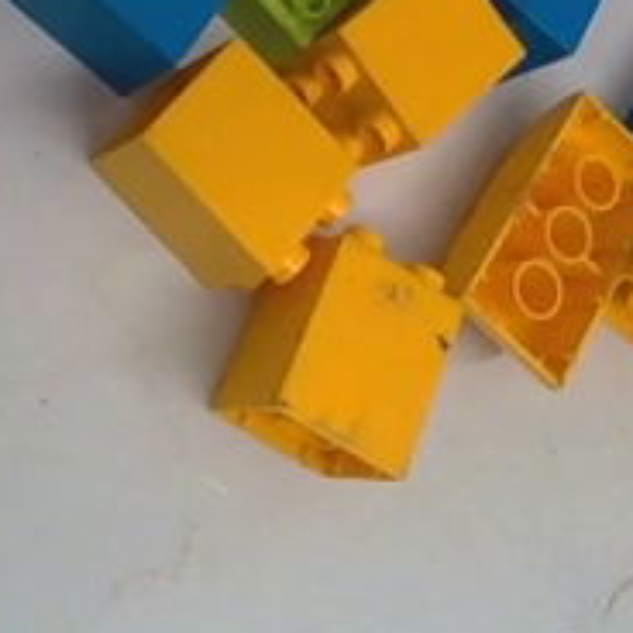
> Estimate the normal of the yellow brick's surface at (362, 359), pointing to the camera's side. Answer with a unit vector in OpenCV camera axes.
(0.46, -0.07, -0.88)
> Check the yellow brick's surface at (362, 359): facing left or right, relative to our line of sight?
Right
